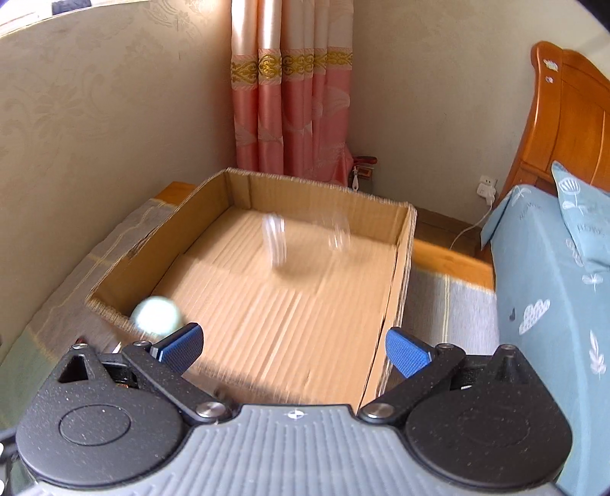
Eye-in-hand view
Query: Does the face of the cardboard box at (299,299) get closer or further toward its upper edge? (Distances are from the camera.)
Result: further
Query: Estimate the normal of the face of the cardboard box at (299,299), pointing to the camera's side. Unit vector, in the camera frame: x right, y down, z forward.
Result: [0.05, -0.73, -0.68]
